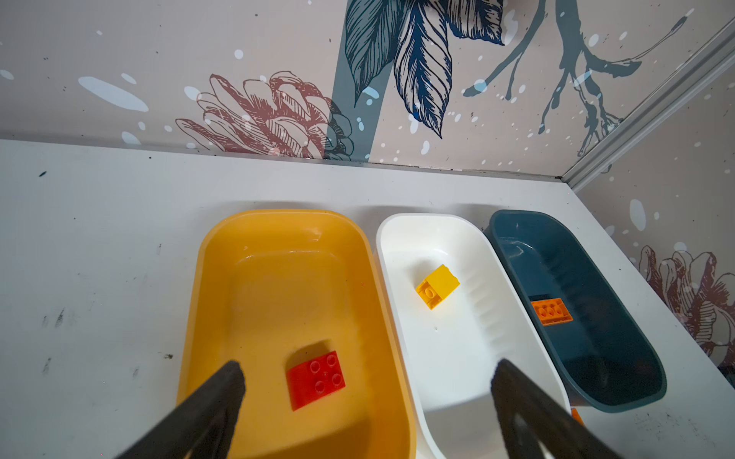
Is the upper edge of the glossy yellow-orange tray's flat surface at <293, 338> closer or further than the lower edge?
Further.
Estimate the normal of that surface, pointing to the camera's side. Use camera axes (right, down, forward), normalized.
(0.27, -0.56, -0.78)
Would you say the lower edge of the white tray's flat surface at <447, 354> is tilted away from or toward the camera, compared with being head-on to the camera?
Toward.
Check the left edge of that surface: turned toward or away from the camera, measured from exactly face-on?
Toward.
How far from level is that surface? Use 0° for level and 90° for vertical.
1 deg.
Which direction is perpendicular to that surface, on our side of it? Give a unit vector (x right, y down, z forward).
(0.28, -0.57, -0.77)
